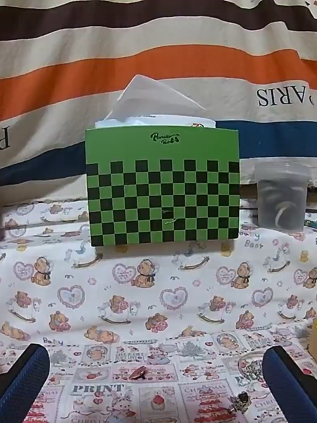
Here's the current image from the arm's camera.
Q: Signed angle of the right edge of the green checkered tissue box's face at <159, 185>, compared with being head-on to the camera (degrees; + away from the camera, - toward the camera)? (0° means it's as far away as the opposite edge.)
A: 8
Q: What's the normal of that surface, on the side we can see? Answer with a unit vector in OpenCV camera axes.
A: x=0.13, y=0.10, z=-0.99
